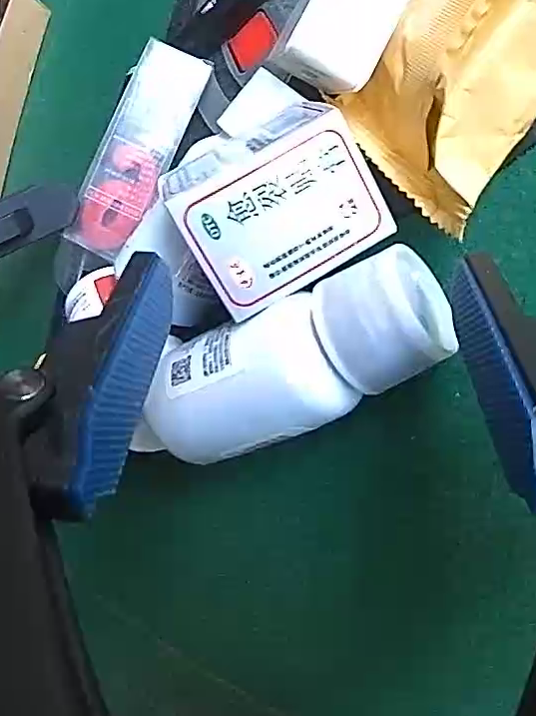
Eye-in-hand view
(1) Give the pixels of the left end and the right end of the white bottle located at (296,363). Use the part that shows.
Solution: (148,428) and (441,288)
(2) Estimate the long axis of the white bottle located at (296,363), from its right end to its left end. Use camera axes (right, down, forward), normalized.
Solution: x=-0.84, y=0.42, z=0.34
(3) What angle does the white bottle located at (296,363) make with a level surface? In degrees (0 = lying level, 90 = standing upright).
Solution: 13°
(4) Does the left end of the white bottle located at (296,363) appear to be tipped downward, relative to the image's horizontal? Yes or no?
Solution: Yes
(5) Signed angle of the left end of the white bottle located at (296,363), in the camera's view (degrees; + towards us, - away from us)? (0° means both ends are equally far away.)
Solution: -19
